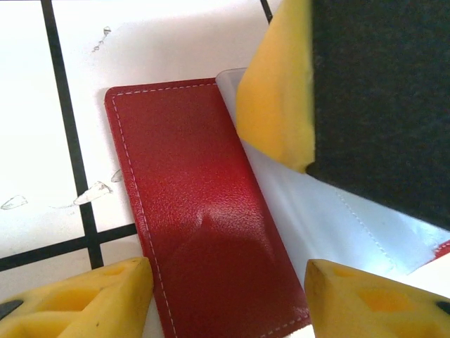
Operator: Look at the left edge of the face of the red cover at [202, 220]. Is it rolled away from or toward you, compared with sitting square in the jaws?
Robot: toward
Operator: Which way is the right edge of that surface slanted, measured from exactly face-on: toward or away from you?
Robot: away
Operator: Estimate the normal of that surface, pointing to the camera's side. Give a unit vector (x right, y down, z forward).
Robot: [0.25, -0.27, -0.93]
